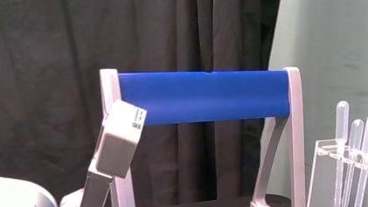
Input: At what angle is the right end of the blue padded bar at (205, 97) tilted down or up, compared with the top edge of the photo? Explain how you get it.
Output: Ends: right (290, 95); left (121, 98)
Result: 1° up.
